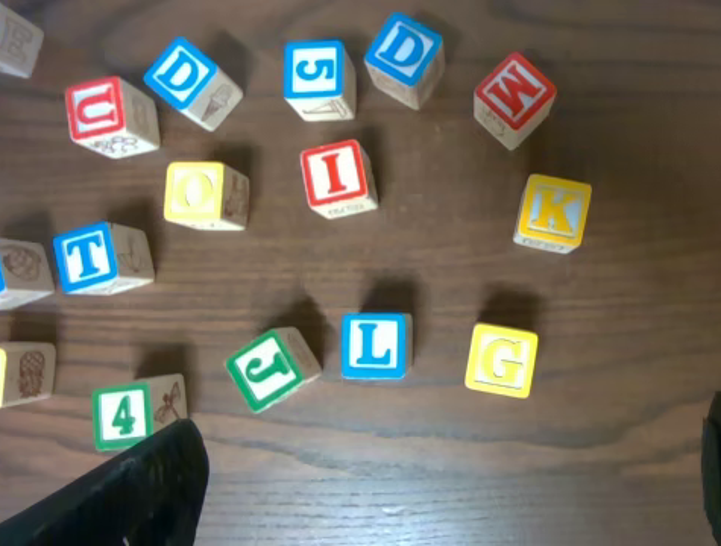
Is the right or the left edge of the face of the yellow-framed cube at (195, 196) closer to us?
The right edge
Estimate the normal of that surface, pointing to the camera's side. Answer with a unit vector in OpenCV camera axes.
(-0.22, -0.06, -0.97)
